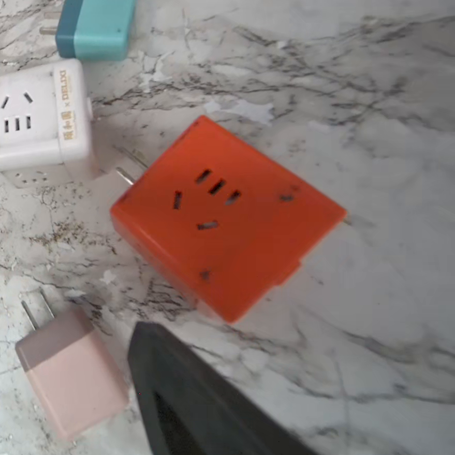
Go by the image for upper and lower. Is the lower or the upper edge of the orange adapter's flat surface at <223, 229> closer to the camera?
lower
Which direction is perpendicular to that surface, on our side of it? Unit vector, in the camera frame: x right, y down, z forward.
[0.18, -0.19, -0.97]
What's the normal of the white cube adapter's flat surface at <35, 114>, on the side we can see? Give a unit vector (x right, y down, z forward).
[0.19, -0.17, -0.97]
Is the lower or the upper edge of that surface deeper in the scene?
upper
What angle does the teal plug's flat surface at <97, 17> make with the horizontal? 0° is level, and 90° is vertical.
1 degree
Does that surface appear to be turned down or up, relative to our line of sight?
up
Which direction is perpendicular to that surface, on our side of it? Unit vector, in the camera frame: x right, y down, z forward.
[0.20, -0.15, -0.97]
